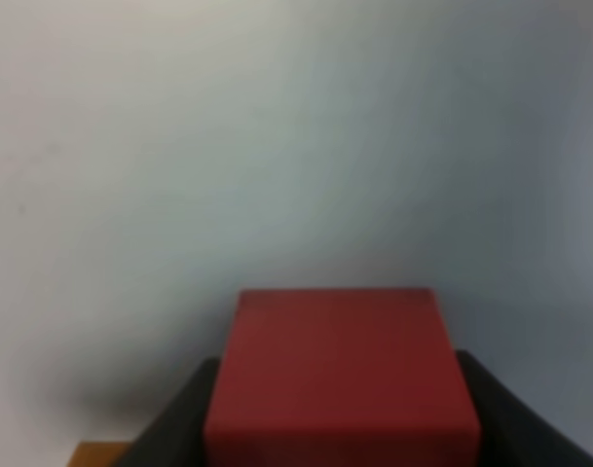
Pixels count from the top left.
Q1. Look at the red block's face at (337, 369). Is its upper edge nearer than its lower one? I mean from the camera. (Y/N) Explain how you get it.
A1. Normal (right, down, forward): [-0.02, -0.85, -0.52]
Result: N

